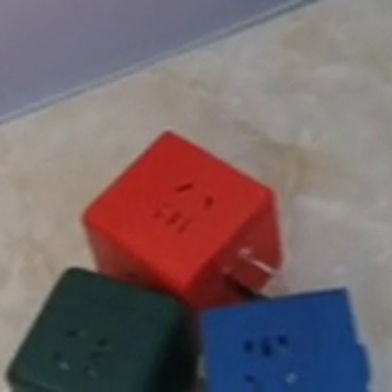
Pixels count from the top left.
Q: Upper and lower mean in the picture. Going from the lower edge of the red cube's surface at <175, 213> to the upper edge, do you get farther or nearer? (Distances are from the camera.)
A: farther
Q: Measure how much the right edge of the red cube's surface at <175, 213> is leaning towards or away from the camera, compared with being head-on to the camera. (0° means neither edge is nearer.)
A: towards the camera by 8°
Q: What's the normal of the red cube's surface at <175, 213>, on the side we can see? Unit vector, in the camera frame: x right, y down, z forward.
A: (-0.10, -0.58, -0.81)
